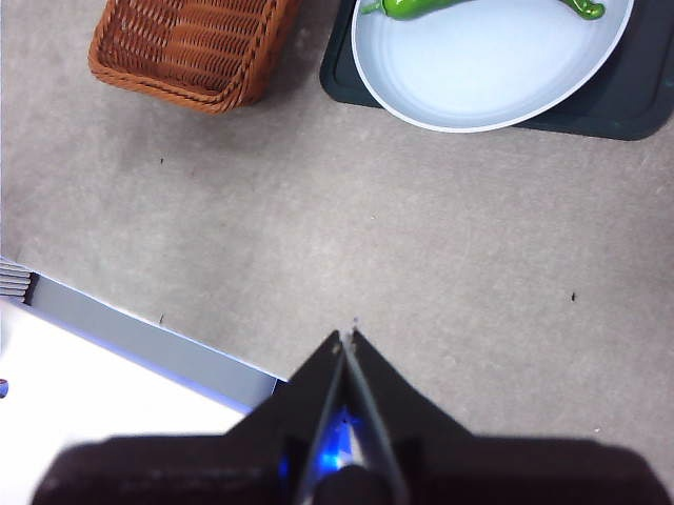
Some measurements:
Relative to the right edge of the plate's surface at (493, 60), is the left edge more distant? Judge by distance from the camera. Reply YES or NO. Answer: YES
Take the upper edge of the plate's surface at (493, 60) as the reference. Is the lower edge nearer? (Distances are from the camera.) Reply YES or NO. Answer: YES
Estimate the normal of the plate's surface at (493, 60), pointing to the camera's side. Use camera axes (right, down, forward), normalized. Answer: x=-0.39, y=-0.18, z=-0.90
